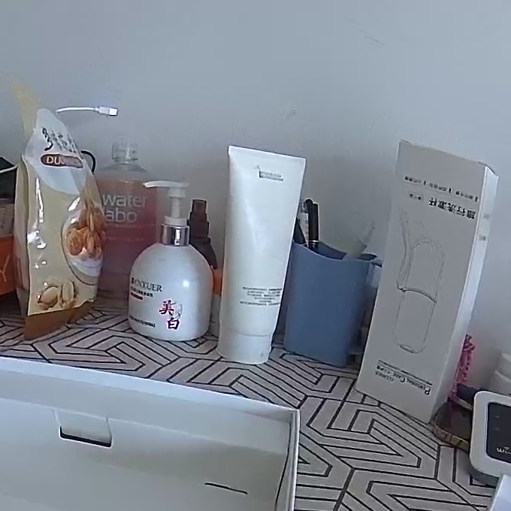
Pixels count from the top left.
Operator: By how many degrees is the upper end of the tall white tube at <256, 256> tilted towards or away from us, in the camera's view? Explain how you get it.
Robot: Ends: upper <266, 151>; lower <242, 362>
Axis, lower to upper (right, down, forward): [0.14, -0.99, -0.10]
Result: 6 degrees towards
